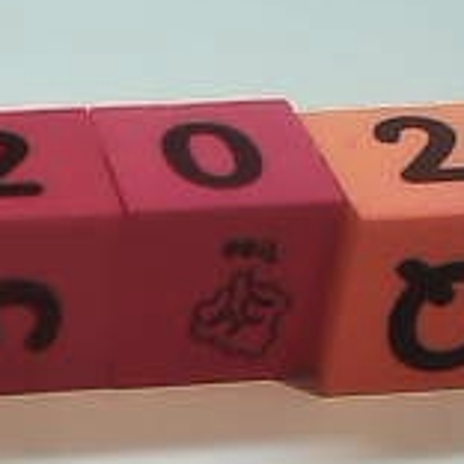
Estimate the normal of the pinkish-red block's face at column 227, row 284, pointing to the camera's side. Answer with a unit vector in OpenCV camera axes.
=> x=0.23, y=0.54, z=-0.81
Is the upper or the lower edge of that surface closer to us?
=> Upper.
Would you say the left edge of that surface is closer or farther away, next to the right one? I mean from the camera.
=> Closer.
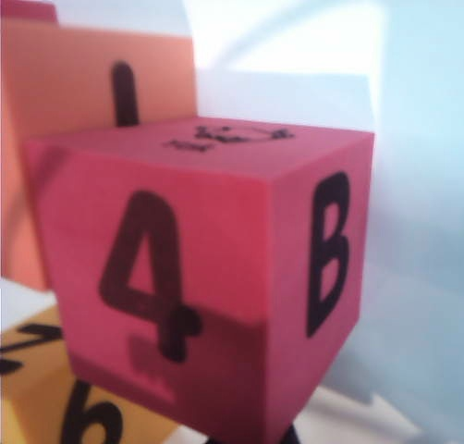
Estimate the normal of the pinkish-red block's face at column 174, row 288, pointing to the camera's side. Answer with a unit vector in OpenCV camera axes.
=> x=-0.53, y=0.29, z=-0.80
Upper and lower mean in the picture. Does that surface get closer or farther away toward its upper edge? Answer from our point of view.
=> Closer.
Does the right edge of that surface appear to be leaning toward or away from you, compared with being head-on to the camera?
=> Toward.
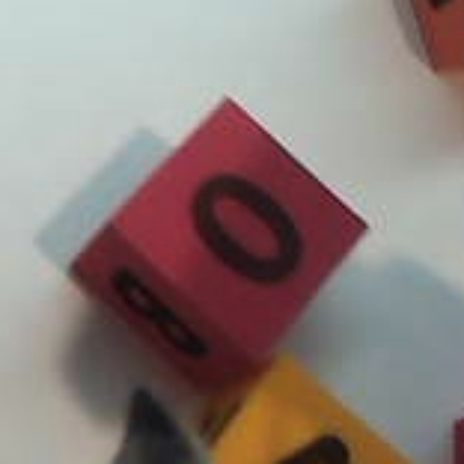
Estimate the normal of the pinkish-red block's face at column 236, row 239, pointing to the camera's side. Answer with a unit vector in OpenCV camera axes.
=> x=0.30, y=-0.24, z=-0.92
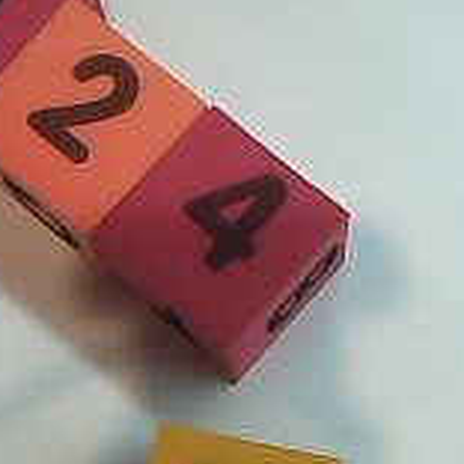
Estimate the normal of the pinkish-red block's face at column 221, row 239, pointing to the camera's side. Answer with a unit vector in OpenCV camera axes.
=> x=-0.04, y=-0.27, z=-0.96
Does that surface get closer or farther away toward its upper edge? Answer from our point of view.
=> Farther away.
